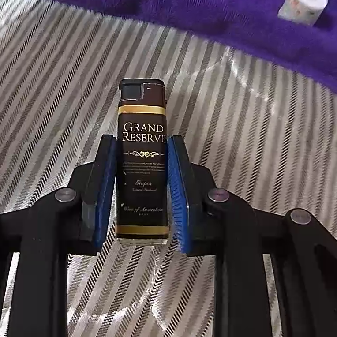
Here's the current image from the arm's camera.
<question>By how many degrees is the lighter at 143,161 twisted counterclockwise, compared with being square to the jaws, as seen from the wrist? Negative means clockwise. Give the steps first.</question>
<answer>Ends: upper 144,78; lower 142,243
Axis, lower to upper (right, down, forward): [-0.02, -0.99, 0.13]
Fingers: [-0.09, -0.57, 0.82]
Result: -1</answer>
